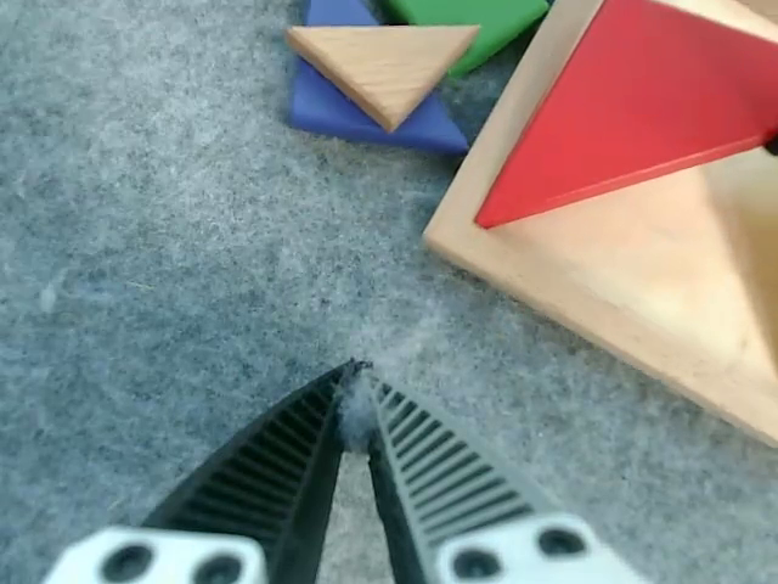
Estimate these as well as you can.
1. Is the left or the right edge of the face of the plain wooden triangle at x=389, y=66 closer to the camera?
left
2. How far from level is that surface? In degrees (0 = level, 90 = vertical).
7 degrees
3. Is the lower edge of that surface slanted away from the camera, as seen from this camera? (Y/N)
N
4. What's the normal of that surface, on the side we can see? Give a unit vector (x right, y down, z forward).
x=0.22, y=-0.11, z=-0.97
